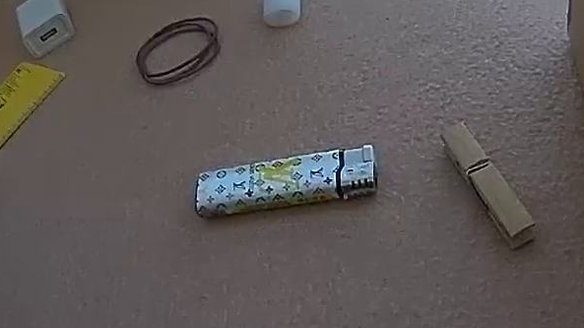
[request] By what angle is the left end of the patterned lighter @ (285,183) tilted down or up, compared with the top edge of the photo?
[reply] 9° down
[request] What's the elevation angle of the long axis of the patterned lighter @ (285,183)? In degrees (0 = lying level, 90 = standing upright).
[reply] 0°
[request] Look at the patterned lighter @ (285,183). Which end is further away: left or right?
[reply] Left
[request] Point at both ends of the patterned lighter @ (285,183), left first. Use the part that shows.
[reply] (192,198) and (378,169)
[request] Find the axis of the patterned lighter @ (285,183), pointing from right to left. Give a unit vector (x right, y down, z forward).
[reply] x=-0.97, y=0.16, z=0.21
